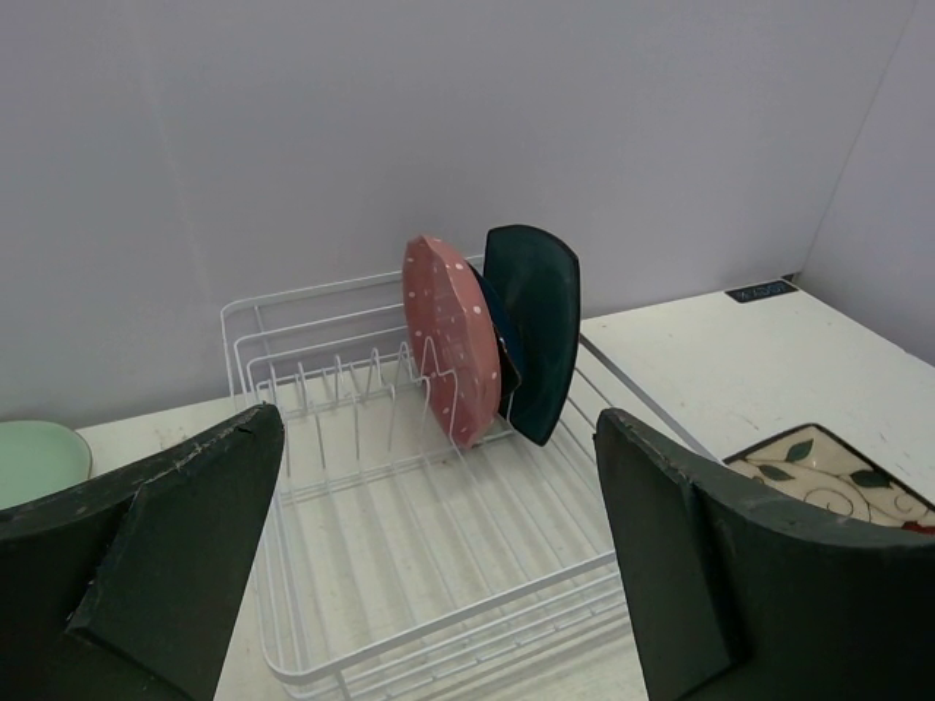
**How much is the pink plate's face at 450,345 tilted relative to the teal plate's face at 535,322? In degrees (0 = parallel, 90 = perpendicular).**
11 deg

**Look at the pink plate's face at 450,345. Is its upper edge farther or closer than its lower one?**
closer

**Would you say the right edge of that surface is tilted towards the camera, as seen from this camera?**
yes

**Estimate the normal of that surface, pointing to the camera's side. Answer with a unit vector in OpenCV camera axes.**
[-0.92, 0.21, -0.32]

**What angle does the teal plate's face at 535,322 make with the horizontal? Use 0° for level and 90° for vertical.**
81 deg

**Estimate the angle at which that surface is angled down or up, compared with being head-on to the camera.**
down by 1 deg

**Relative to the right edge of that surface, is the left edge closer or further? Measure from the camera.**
further

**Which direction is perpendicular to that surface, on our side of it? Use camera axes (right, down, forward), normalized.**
[-0.93, 0.03, -0.36]

